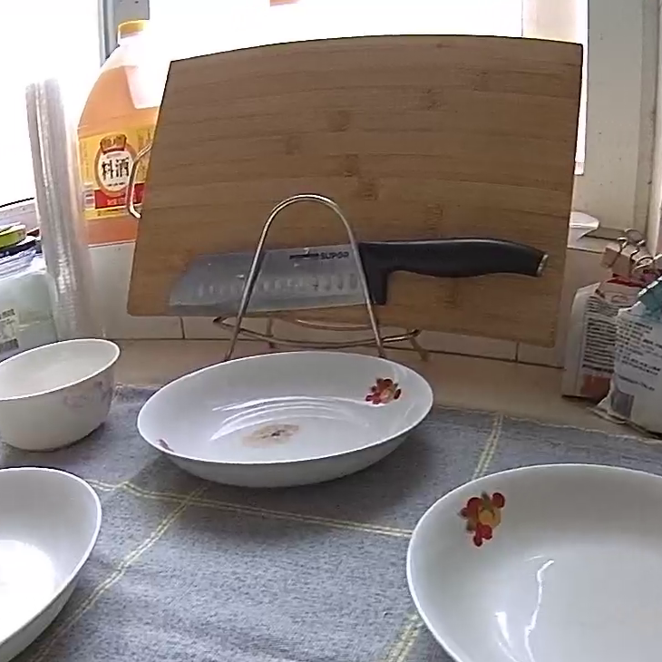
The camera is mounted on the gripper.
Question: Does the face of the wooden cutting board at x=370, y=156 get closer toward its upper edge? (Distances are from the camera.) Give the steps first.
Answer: Normal (right, down, forward): x=-0.35, y=-0.10, z=-0.93
Result: no

